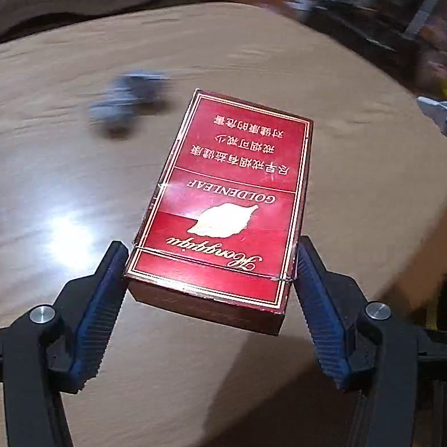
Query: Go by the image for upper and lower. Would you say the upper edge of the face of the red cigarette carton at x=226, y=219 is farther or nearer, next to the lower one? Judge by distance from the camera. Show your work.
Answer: Normal (right, down, forward): [0.06, -0.39, -0.92]
Result: farther
